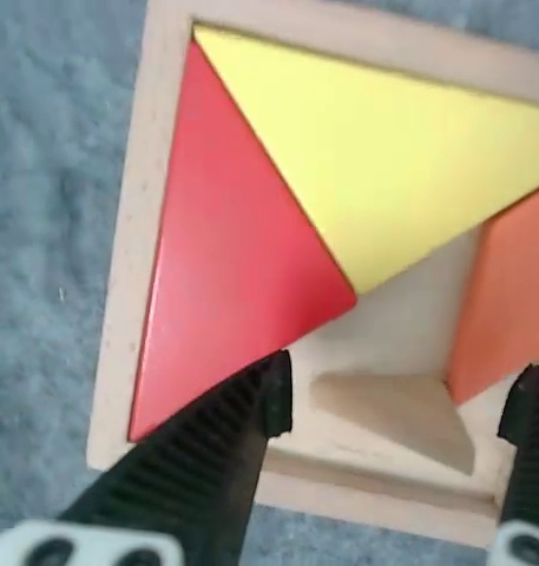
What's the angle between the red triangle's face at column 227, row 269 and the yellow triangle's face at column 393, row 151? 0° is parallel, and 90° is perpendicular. 1 deg.
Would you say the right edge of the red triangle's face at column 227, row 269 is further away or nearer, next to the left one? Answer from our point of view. Nearer.
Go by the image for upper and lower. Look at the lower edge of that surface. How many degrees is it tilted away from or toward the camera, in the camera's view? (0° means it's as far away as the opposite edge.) 11 deg away.
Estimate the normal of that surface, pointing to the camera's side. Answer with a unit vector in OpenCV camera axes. x=-0.10, y=0.22, z=-0.97
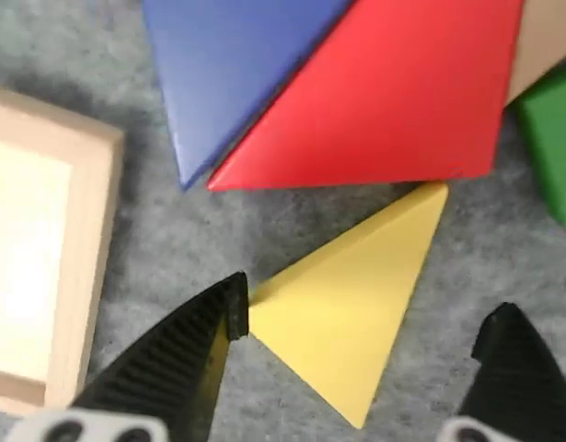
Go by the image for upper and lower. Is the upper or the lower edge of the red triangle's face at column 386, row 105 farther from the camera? Lower.
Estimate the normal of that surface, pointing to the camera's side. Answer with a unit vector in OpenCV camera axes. x=-0.02, y=0.50, z=-0.87
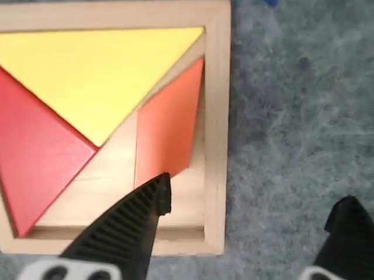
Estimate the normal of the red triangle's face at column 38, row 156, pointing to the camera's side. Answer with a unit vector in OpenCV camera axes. x=-0.05, y=0.33, z=-0.94
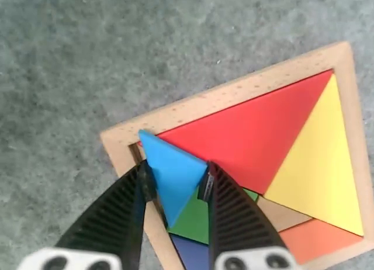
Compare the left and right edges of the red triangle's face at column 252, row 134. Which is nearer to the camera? Left.
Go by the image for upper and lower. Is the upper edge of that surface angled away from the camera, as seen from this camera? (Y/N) N
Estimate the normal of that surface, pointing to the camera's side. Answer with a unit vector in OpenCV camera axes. x=0.13, y=0.24, z=-0.96
